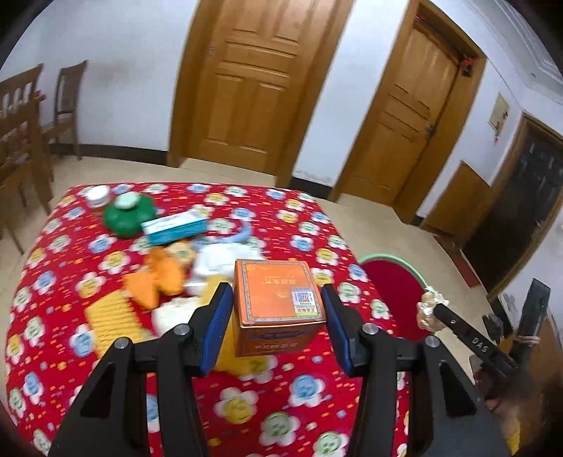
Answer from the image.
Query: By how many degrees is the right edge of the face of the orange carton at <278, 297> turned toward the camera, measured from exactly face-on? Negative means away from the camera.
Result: -13
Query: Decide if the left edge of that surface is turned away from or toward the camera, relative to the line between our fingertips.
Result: toward
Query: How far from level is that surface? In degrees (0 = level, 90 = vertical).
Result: 7 deg
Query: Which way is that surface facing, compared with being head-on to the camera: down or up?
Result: up
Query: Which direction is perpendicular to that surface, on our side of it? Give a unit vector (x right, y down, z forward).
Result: [0.21, -0.70, -0.68]
